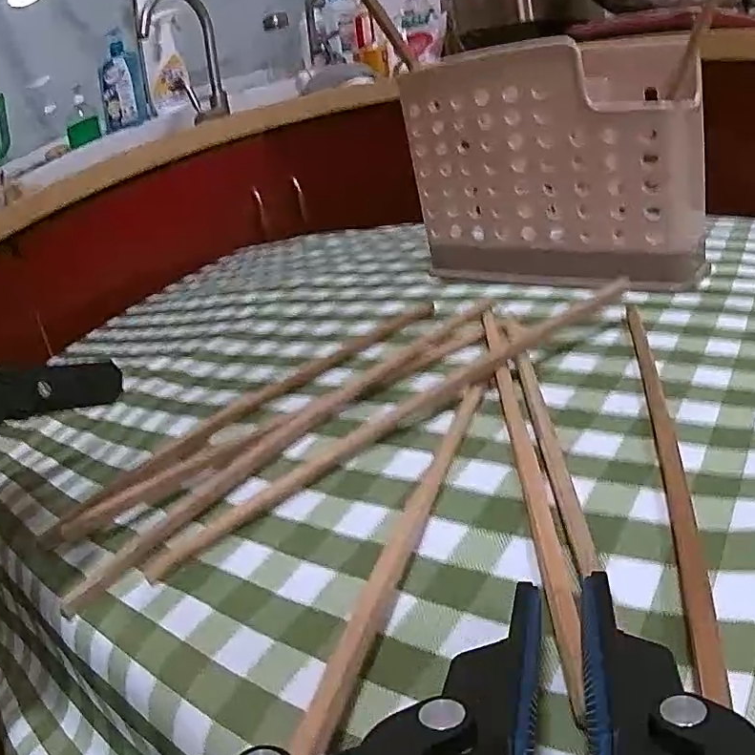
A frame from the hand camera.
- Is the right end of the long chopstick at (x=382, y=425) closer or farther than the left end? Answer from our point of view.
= farther
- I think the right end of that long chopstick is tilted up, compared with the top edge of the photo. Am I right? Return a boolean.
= true
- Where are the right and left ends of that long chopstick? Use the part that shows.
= (x=630, y=286) and (x=148, y=579)
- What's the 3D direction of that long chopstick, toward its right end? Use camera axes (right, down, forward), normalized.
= [0.81, -0.44, 0.38]
